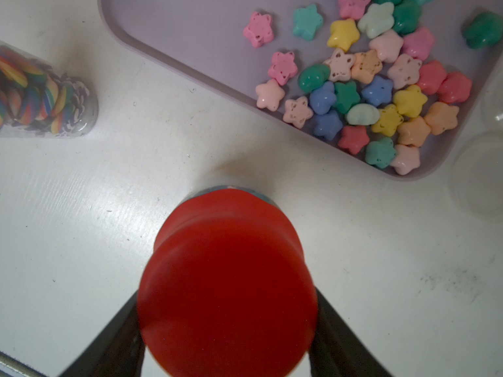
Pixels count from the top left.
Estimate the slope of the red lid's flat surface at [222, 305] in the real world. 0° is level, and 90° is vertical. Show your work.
Normal (right, down, forward): x=0.11, y=0.11, z=-0.99
Up: x=0.10, y=0.19, z=-0.98
Result: 5 degrees
